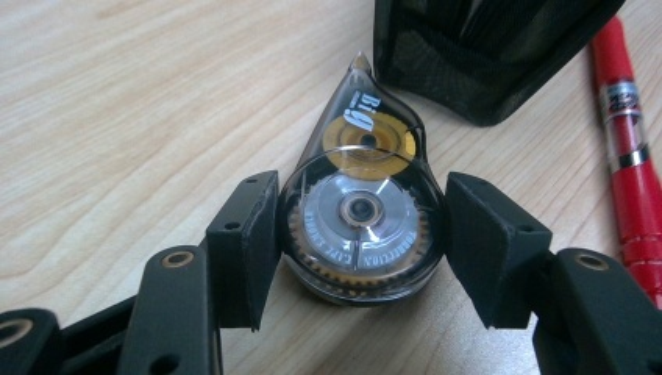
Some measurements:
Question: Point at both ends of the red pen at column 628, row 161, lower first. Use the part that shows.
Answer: column 653, row 307 and column 607, row 20

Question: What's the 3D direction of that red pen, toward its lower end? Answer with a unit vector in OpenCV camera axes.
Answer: (-0.23, 0.88, -0.41)

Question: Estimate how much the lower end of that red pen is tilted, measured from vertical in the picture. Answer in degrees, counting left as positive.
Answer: -9

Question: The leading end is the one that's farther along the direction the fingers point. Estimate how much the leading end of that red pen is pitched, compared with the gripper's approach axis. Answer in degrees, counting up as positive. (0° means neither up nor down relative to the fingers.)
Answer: 47

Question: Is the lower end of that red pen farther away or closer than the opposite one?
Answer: closer

